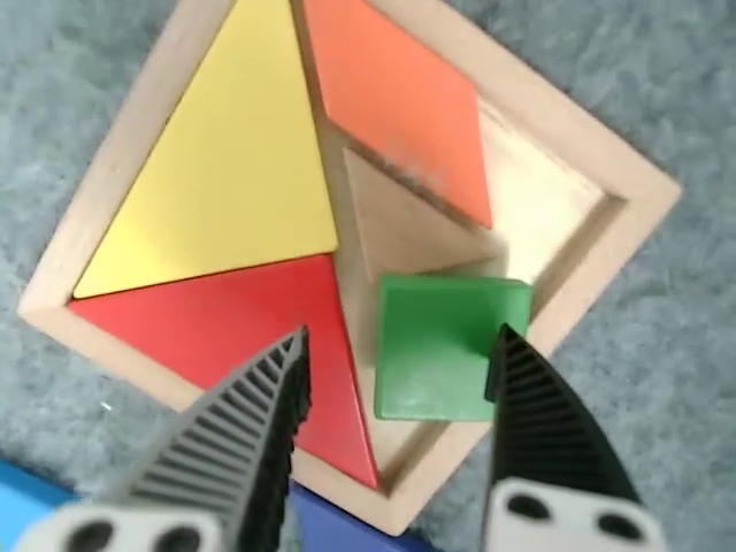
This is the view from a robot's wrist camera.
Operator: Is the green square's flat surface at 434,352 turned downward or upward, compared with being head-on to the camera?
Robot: down
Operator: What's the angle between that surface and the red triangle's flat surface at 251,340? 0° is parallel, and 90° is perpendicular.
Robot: 4 deg
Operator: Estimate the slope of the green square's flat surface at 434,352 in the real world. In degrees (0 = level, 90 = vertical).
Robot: 4 deg
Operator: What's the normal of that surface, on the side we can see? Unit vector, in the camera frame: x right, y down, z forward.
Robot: x=0.02, y=0.26, z=-0.97
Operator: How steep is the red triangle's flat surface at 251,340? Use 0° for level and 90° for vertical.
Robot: 3 deg
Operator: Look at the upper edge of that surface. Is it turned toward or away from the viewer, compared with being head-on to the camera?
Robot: toward
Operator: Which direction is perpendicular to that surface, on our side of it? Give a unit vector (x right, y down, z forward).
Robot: x=-0.01, y=0.31, z=-0.95
